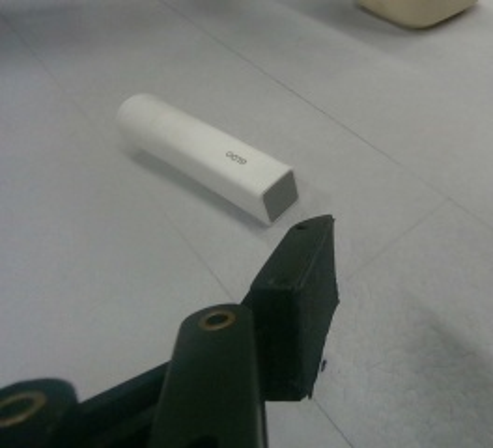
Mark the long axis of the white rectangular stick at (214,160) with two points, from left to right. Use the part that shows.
(119,108) and (294,203)
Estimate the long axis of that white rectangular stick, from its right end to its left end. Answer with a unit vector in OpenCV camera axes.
(-0.70, -0.44, 0.57)
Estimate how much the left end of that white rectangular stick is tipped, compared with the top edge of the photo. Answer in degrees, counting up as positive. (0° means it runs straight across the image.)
29
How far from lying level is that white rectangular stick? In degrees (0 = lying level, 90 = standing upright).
2 degrees
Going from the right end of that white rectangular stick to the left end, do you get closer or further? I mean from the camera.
Further
